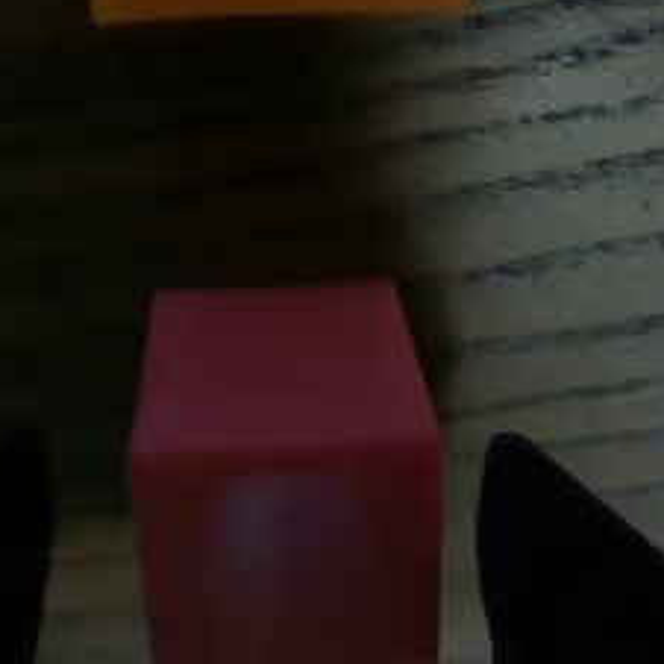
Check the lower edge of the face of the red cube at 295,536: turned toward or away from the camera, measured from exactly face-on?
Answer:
away
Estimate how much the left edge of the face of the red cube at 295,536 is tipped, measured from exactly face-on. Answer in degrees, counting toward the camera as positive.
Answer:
5
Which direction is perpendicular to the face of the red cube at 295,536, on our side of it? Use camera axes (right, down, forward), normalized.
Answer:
x=0.11, y=0.40, z=-0.91
